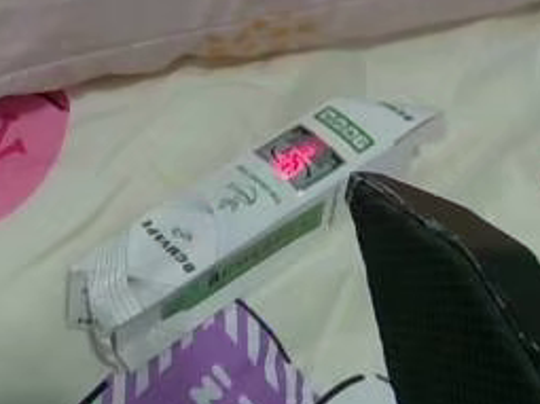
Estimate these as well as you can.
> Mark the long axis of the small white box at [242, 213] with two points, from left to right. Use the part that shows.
[76, 330] and [417, 89]
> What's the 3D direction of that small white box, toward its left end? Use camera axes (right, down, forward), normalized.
(-0.72, 0.53, -0.46)
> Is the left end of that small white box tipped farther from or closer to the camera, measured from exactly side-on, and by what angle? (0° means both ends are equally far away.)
Closer by 27 degrees
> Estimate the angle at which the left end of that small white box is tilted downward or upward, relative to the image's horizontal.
Down by 35 degrees
